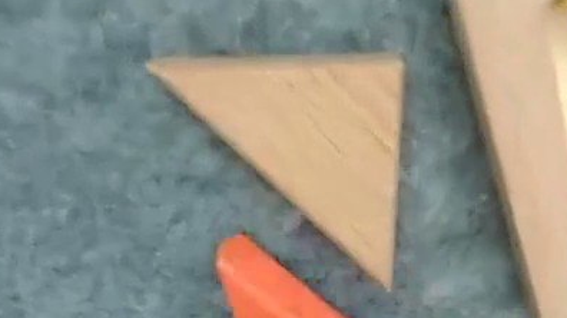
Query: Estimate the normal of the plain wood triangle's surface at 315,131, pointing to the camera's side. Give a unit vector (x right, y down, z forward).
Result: [-0.03, 0.30, -0.95]
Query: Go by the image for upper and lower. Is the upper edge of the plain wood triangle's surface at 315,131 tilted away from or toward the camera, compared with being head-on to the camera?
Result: toward
